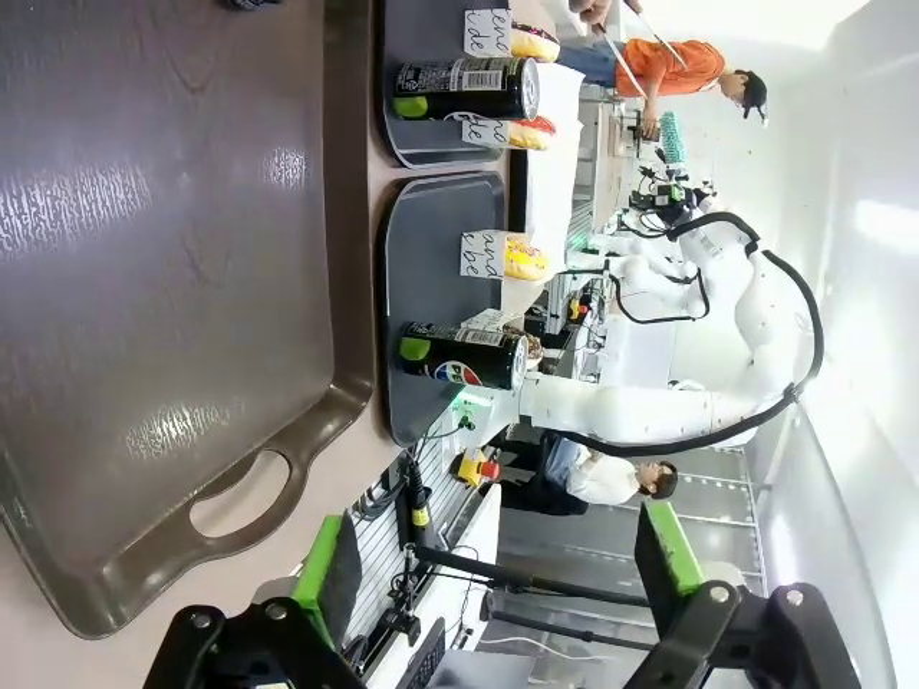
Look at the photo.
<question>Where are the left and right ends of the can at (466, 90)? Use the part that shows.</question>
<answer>(393, 91) and (539, 91)</answer>
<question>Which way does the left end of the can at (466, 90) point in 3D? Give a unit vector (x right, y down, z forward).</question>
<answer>(-0.92, -0.18, 0.35)</answer>
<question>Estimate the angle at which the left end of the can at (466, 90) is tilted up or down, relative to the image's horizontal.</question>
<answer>0°.</answer>
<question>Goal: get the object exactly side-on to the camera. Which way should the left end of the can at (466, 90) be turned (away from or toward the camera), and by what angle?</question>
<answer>Turn it 23° toward the camera.</answer>
